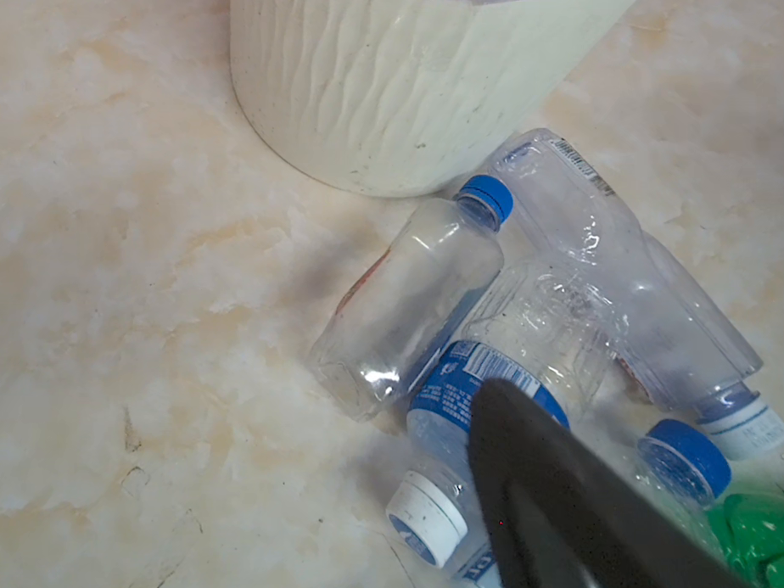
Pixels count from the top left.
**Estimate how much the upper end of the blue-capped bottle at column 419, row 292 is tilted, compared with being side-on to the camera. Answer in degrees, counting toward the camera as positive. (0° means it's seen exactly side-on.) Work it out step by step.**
Ends: upper column 502, row 183; lower column 336, row 401
Axis, lower to upper (right, down, forward): [0.57, -0.67, 0.48]
Result: -32

